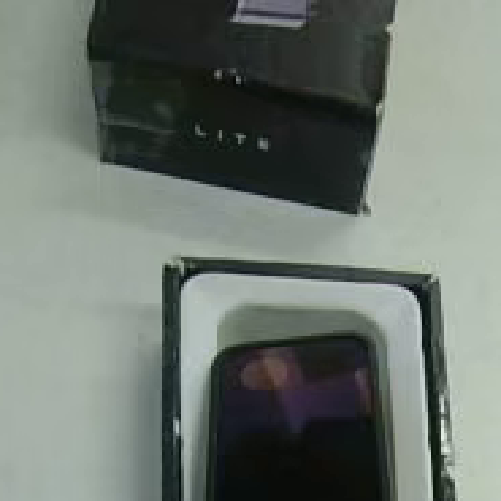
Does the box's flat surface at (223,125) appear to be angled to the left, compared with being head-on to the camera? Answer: Yep.
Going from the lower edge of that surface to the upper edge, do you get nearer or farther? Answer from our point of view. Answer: Nearer.
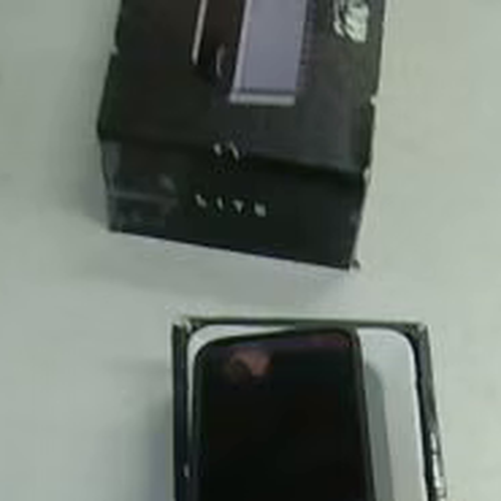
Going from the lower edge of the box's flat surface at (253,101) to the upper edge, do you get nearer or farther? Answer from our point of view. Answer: Farther.
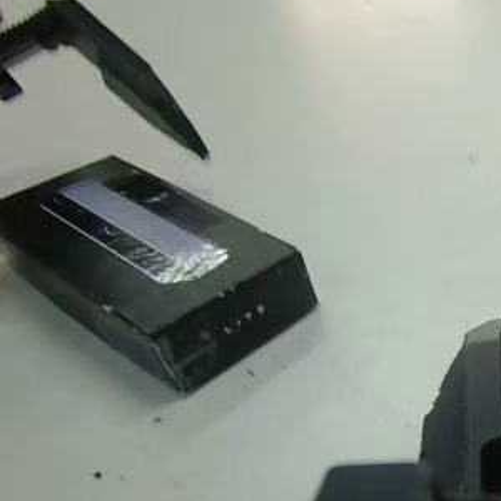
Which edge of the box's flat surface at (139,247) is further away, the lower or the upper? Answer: Upper.
